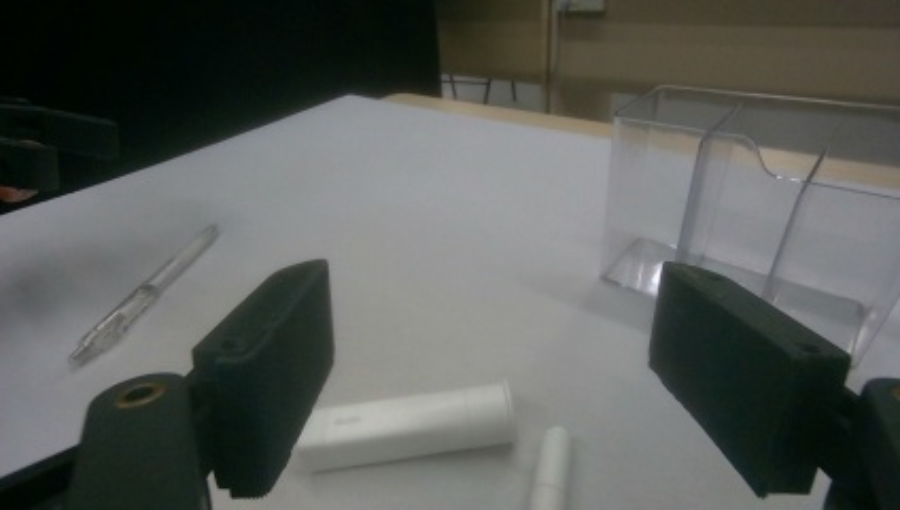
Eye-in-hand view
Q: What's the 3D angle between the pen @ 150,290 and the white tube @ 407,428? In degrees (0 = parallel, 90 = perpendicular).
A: 76°.
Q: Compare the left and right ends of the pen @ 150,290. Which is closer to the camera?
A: The left end.
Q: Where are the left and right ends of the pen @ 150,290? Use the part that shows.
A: 72,365 and 216,227
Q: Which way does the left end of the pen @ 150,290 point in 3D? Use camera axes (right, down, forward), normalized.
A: [-0.16, 0.59, -0.79]
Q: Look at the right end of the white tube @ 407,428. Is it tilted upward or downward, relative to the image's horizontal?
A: Upward.
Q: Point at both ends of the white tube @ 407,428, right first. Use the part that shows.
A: 513,413 and 295,445
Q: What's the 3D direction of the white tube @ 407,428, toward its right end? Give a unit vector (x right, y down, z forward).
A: [0.99, -0.15, -0.01]
